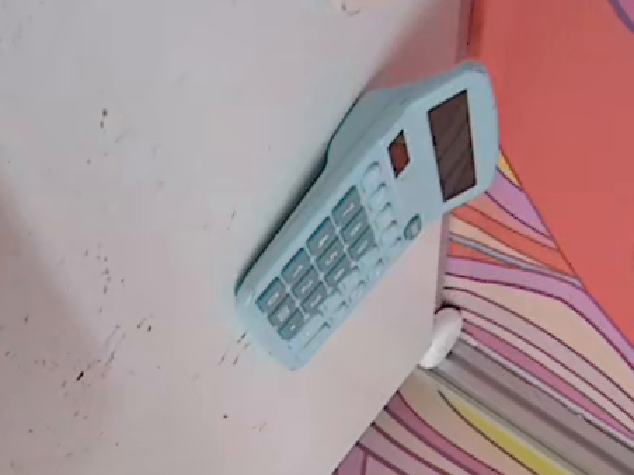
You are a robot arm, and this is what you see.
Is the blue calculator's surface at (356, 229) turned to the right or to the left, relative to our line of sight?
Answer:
Right.
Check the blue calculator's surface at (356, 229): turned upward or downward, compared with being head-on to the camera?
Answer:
Down.
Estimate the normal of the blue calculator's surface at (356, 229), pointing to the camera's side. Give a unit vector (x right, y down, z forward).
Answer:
[0.68, 0.59, -0.43]
